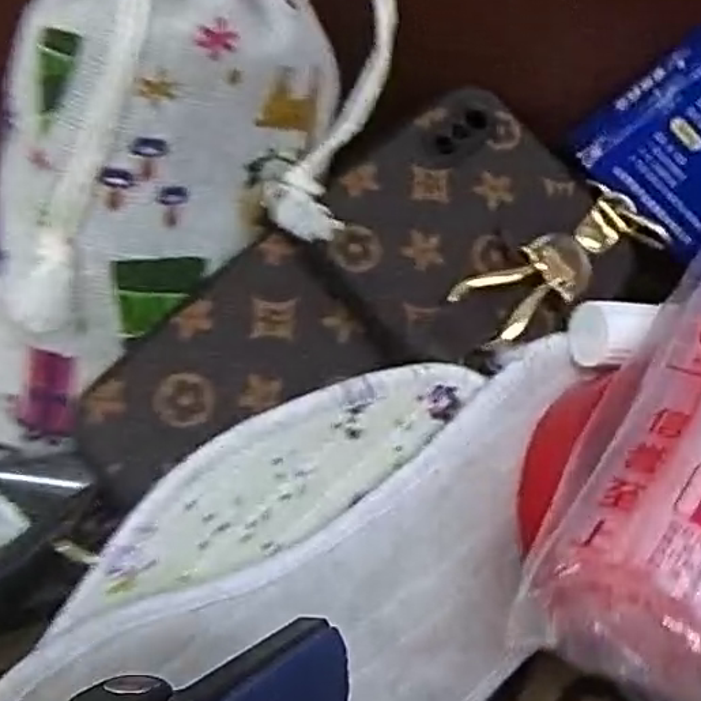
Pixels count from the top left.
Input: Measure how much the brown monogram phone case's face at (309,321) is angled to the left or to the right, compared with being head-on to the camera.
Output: To the right by 10°.
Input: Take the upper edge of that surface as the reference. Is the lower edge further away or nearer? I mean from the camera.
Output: Nearer.
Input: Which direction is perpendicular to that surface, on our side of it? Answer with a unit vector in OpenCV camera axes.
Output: x=0.20, y=-0.33, z=-0.92
